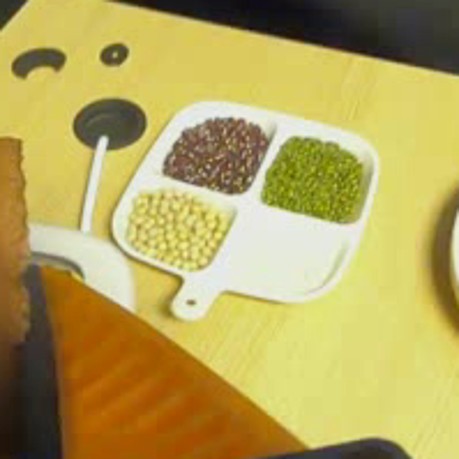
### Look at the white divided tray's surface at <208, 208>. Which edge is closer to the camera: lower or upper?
lower

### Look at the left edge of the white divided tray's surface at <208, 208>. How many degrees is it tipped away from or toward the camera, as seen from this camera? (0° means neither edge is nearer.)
2 degrees toward

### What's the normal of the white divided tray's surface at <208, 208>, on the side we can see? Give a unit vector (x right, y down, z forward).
(0.06, -0.52, -0.85)

